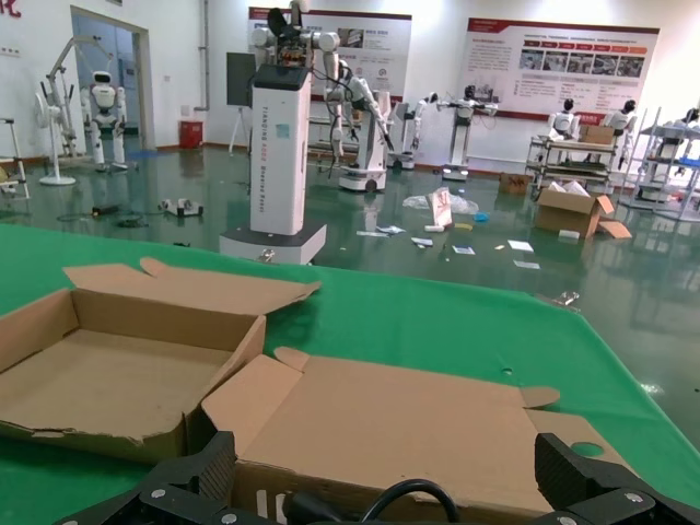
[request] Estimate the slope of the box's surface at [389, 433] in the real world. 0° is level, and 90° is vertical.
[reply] 13°
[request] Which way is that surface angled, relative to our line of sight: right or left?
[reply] right
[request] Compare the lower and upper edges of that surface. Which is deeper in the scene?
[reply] upper
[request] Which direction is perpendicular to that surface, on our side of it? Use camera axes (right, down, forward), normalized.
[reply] x=0.12, y=-0.99, z=-0.12
